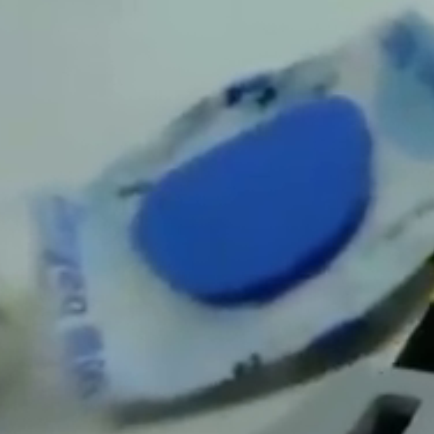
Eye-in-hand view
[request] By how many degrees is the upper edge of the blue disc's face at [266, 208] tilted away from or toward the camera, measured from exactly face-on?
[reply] 37 degrees away
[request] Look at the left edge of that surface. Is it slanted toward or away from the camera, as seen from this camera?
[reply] away
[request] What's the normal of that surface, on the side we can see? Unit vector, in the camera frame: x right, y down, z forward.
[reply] (-0.43, -0.56, -0.71)
